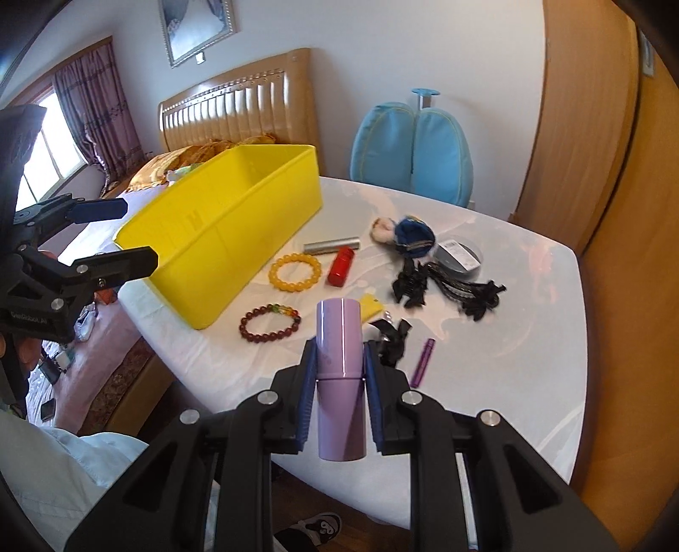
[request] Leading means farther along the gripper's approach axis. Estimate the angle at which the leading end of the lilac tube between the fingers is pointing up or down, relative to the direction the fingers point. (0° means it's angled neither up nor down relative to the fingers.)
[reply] 58 degrees up
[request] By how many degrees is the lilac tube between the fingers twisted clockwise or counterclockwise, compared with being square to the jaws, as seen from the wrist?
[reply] 0 degrees
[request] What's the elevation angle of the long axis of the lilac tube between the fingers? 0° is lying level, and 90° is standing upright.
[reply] 23 degrees
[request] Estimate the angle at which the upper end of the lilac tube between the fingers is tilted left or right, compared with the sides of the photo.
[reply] 0 degrees
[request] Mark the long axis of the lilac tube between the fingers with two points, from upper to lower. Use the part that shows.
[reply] x=339, y=298 and x=340, y=461
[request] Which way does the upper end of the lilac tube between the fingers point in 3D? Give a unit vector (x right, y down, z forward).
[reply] x=0.00, y=-0.95, z=0.32
